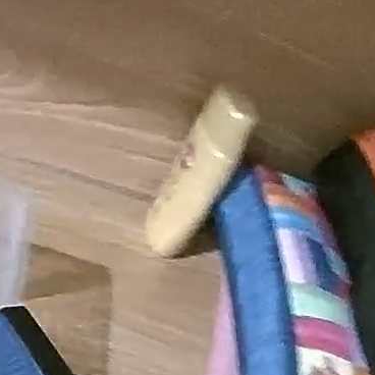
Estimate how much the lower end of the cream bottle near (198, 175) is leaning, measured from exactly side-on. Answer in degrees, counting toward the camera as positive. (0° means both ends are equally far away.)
-29
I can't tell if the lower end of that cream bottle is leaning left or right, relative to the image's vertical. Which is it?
left
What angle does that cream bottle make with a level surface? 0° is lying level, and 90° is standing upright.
87°
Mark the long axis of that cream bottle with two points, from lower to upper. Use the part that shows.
(155, 256) and (237, 91)
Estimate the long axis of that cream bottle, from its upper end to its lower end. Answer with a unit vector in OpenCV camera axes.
x=-0.42, y=0.76, z=0.50
